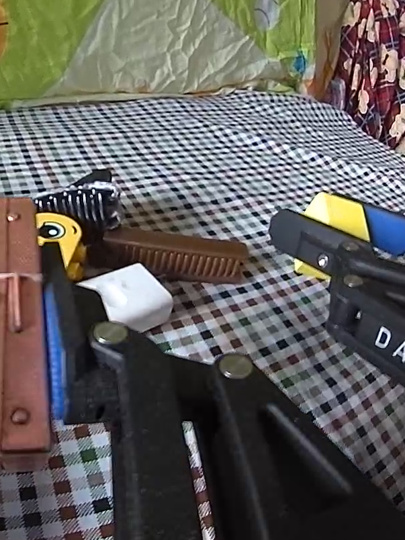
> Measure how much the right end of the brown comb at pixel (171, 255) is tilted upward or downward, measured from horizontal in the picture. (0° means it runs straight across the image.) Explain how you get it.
Ends: right (246, 267); left (97, 242)
Result: 10° down.
